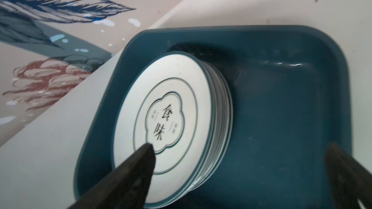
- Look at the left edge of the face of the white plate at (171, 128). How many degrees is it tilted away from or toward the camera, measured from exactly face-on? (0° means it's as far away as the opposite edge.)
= 47° away from the camera
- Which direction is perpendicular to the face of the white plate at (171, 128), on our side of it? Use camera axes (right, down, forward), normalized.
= [-0.68, -0.15, -0.72]
